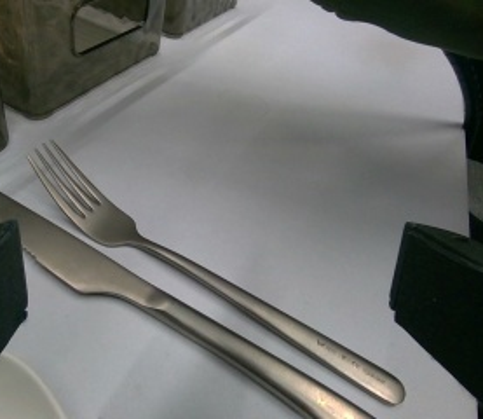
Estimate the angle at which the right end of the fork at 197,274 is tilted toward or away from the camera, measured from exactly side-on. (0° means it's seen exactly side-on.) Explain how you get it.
Ends: right 404,396; left 20,168
Axis, left to right (right, down, forward): [0.88, 0.47, -0.10]
Result: Toward the camera by 9 degrees.
